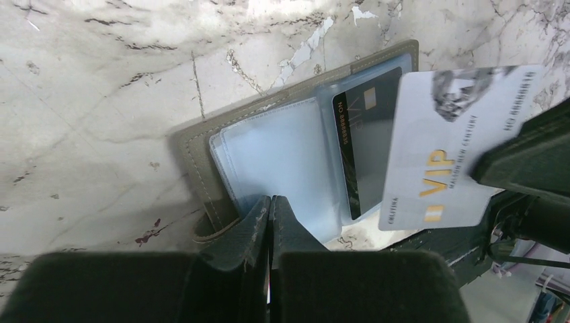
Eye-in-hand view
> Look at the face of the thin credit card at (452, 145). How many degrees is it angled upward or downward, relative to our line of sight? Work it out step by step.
Normal (right, down, forward): (0.00, 0.52, -0.86)
Result: 32 degrees downward
